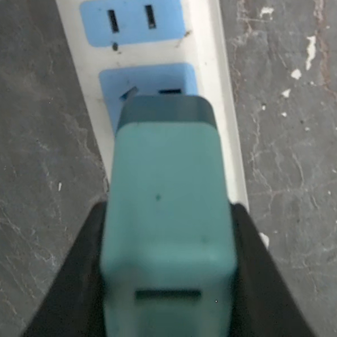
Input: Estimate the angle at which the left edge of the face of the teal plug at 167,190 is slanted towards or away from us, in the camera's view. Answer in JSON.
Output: {"direction": "away", "degrees": 4}
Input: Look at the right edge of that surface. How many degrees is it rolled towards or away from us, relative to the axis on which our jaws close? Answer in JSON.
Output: {"direction": "towards", "degrees": 3}
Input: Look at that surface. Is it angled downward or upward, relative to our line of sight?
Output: up
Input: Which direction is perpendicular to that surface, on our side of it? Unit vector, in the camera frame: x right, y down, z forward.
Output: (-0.05, -0.62, -0.78)
